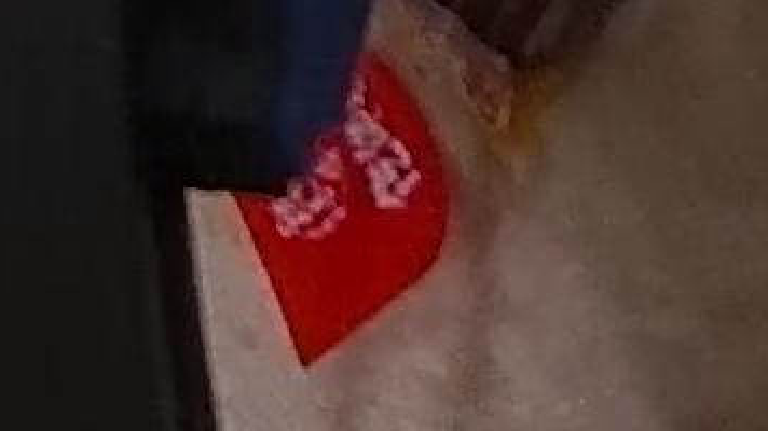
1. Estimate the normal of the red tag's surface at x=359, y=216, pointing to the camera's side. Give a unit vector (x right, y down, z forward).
(-0.57, 0.03, -0.82)
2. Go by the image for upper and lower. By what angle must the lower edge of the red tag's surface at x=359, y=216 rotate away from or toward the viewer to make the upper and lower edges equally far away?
Turn it toward the viewer by 2 degrees.
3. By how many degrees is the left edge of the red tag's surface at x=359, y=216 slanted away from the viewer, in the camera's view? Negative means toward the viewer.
36
